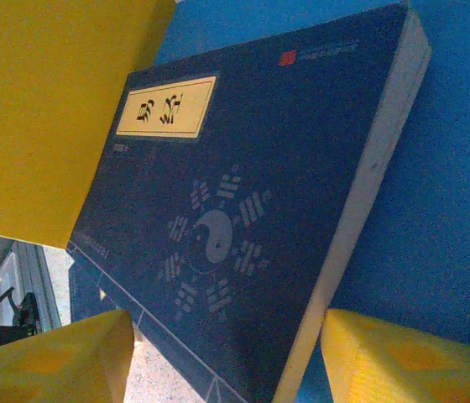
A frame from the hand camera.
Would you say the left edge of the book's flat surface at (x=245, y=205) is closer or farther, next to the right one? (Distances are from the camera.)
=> farther
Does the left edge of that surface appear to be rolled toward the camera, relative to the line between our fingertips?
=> no
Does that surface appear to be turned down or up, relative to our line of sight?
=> up
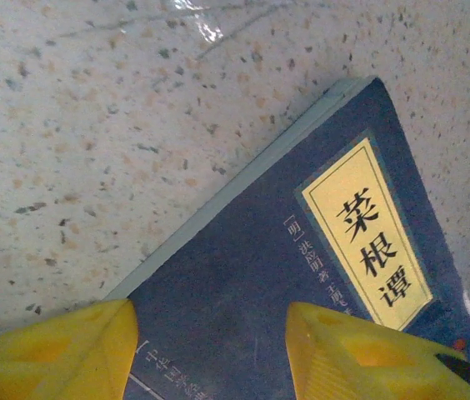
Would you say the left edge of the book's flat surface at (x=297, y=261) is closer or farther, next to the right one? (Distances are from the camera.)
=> closer
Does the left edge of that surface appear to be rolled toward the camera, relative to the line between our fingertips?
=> yes
